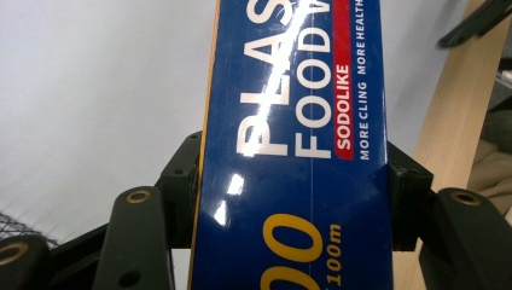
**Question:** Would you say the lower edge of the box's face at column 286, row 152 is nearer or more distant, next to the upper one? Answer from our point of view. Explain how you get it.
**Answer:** Normal (right, down, forward): x=-0.06, y=-0.22, z=-0.97
Result: Nearer.

